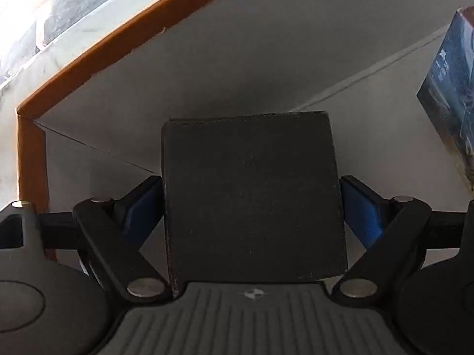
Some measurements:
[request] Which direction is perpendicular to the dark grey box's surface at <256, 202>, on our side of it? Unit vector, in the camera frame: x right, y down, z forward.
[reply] [-0.05, -0.23, -0.97]
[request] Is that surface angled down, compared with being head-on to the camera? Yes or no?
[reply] No.
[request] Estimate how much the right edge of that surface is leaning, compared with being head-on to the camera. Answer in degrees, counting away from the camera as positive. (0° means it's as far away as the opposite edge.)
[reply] 0
